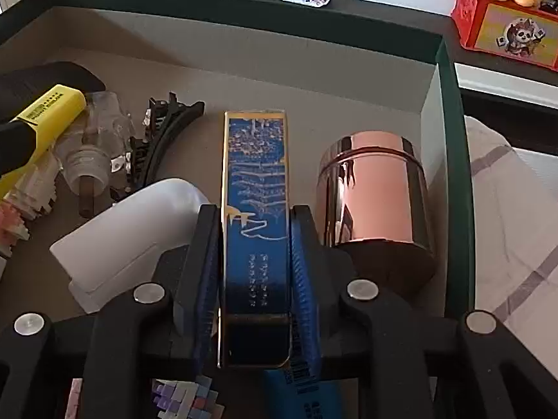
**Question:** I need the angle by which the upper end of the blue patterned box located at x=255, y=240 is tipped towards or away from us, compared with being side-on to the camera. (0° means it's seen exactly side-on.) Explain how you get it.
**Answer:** Ends: upper x=256, y=111; lower x=254, y=368
Axis, lower to upper (right, down, forward): [-0.02, -0.90, 0.42]
Result: 23° away

